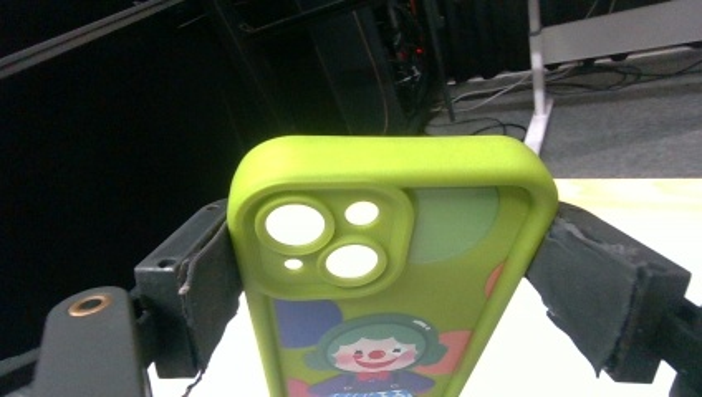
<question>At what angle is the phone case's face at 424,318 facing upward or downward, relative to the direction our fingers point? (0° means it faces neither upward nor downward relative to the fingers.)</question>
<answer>17° downward</answer>
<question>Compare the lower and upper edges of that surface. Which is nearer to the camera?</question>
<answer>the upper edge</answer>
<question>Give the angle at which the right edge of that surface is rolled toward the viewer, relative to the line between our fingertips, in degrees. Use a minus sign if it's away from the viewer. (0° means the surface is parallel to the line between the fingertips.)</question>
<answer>-4</answer>
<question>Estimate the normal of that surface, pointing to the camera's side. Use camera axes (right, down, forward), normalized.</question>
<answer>x=0.07, y=0.57, z=-0.82</answer>
